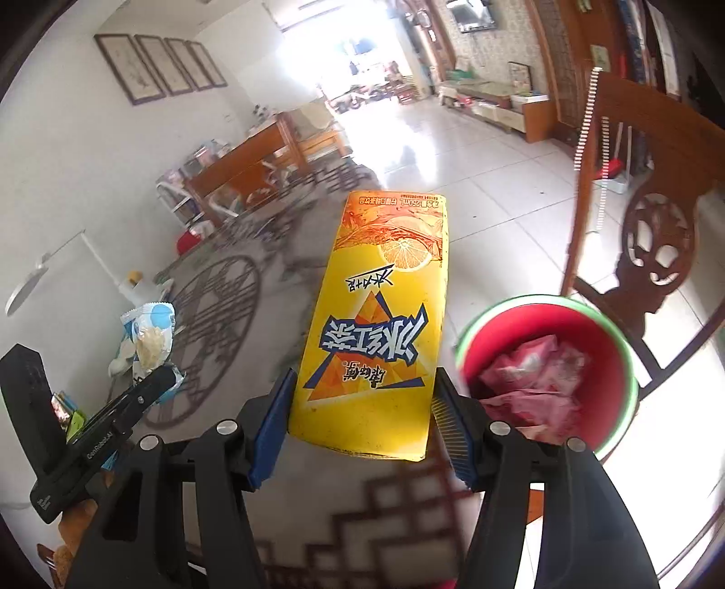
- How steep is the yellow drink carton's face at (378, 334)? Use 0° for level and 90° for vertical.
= 20 degrees
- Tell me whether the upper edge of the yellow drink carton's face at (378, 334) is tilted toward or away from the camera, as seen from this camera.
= away
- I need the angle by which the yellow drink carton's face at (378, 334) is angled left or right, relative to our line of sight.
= left by 5 degrees
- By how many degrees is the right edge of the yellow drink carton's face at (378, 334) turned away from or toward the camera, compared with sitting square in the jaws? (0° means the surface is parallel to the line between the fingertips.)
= toward by 8 degrees
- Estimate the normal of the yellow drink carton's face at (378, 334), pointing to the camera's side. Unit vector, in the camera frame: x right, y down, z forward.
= (-0.13, -0.48, -0.87)
